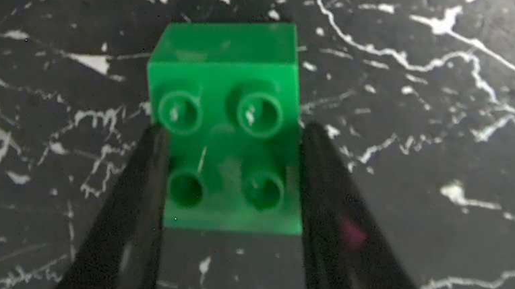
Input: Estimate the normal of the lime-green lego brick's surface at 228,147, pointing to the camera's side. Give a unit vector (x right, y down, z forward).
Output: x=-0.03, y=0.52, z=-0.85
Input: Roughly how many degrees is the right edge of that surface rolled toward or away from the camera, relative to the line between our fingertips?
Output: 4 degrees toward the camera
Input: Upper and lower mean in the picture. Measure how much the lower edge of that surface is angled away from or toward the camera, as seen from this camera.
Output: 32 degrees away from the camera
